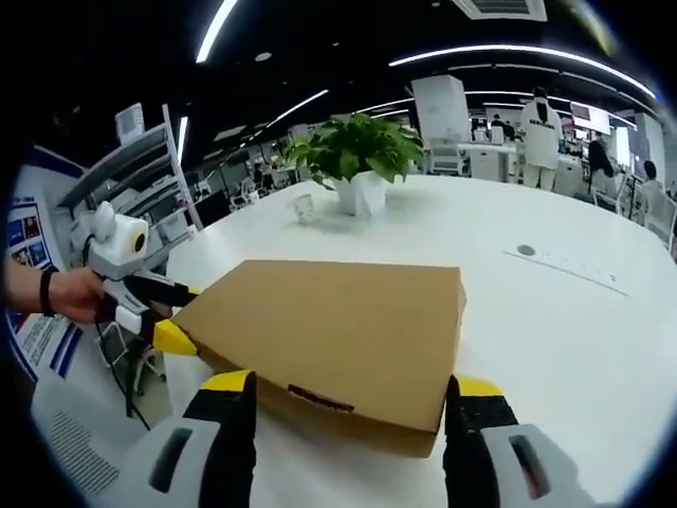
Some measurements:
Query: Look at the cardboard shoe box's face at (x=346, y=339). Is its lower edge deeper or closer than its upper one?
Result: closer
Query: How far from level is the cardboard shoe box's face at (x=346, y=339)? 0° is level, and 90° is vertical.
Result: 5°
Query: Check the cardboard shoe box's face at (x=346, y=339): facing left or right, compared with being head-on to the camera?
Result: left
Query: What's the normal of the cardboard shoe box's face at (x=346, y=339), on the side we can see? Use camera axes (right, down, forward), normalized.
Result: [-0.21, -0.90, -0.38]
